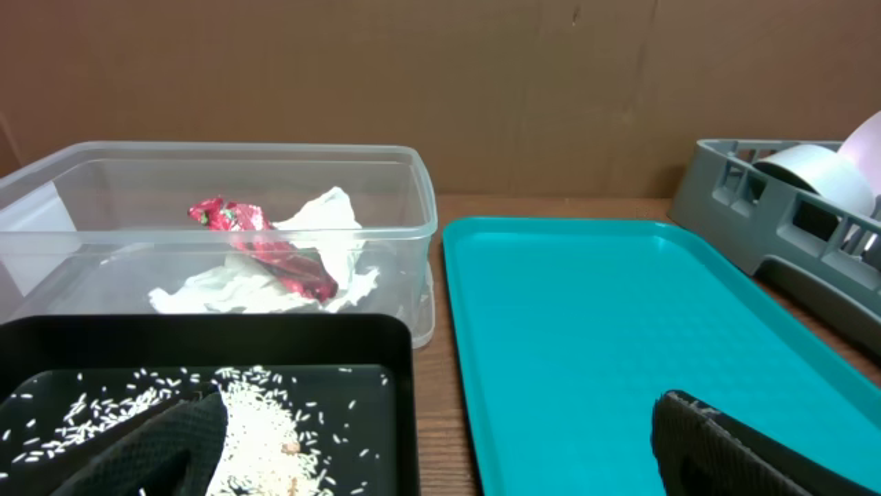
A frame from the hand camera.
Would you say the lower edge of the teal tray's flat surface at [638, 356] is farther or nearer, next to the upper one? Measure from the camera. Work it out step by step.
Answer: Normal (right, down, forward): x=0.05, y=-0.86, z=-0.50
Result: Nearer.
